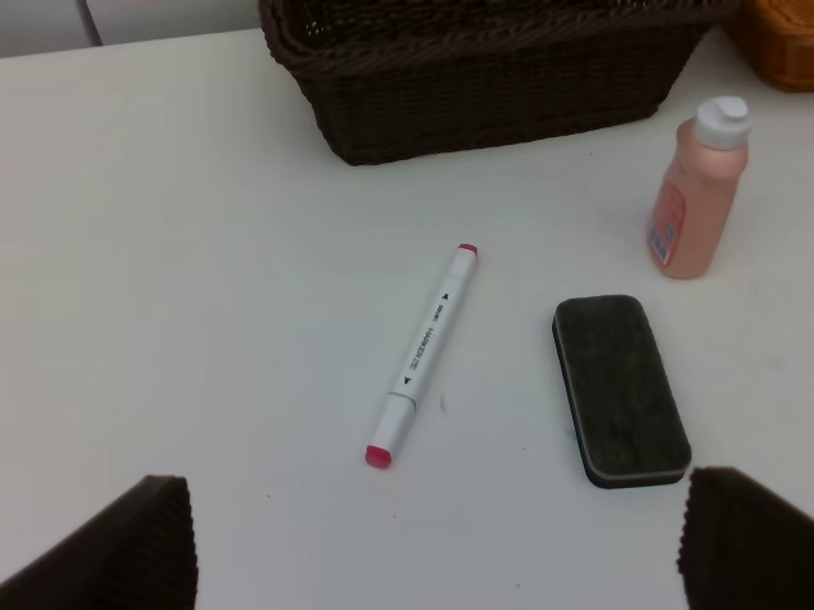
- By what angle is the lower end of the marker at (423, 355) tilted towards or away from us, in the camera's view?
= 32 deg towards us.
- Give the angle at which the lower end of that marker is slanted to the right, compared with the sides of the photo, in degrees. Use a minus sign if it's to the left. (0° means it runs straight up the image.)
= -24
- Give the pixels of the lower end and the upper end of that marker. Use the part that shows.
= (375, 466) and (471, 245)
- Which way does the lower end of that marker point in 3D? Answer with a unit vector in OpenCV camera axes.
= (-0.36, 0.75, -0.55)
